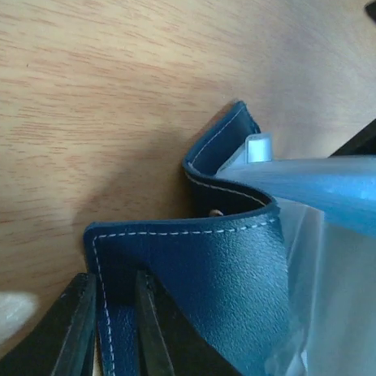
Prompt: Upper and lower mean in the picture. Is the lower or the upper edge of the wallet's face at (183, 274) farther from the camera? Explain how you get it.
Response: Normal (right, down, forward): [0.12, 0.14, -0.98]
Result: the lower edge

